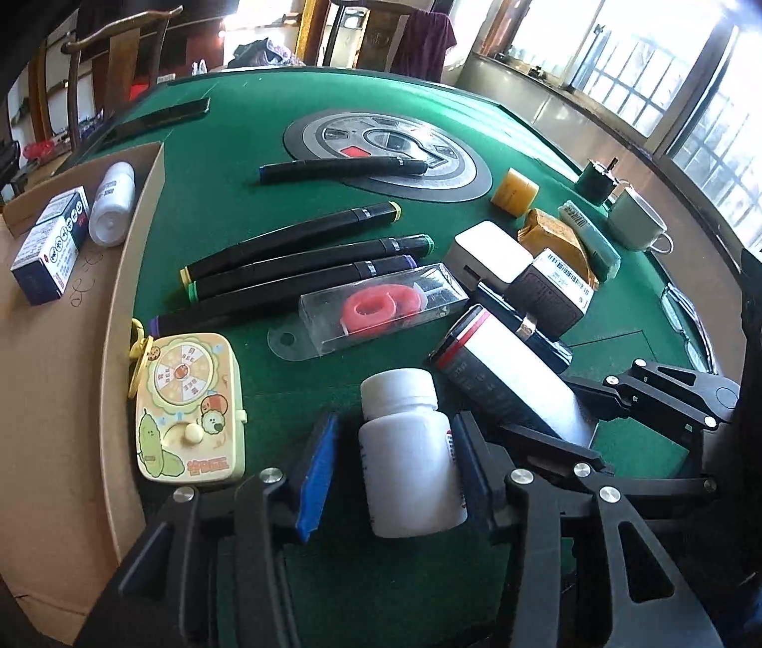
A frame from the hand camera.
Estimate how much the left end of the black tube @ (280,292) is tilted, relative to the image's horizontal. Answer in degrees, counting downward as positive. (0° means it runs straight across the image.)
16

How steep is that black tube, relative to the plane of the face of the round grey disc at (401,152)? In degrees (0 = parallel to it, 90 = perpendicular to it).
2°

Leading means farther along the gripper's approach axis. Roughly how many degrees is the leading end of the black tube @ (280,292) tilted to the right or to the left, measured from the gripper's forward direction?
62° to the right

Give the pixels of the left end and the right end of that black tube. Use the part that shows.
(151,336) and (414,259)

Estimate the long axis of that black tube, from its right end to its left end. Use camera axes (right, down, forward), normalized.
[-0.88, 0.28, -0.38]

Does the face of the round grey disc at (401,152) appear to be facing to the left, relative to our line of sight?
no

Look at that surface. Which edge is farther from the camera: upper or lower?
the upper edge

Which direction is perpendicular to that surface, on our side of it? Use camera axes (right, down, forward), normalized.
[0.21, -0.53, -0.82]

